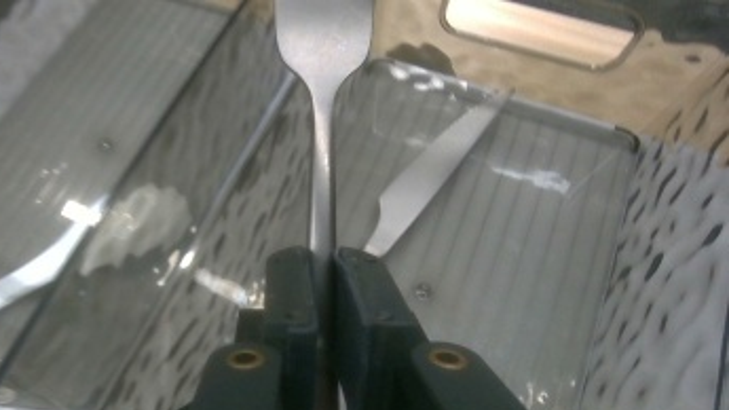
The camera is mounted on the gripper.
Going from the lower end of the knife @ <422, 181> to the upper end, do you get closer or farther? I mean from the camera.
Farther.
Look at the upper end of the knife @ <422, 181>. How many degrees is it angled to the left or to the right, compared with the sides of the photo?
39° to the right.
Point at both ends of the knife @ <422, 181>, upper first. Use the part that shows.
<486, 102> and <365, 251>
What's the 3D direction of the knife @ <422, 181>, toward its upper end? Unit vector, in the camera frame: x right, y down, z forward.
x=0.58, y=-0.69, z=0.42
